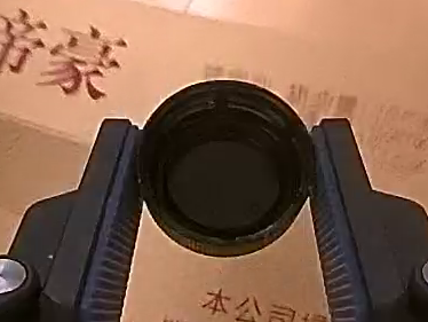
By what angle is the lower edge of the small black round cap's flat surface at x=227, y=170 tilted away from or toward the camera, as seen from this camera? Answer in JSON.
{"direction": "away", "degrees": 5}
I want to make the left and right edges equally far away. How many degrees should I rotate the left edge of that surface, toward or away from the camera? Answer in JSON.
{"turn": "toward", "degrees": 3}
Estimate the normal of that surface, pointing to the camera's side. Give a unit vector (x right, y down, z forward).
x=-0.07, y=0.07, z=-1.00
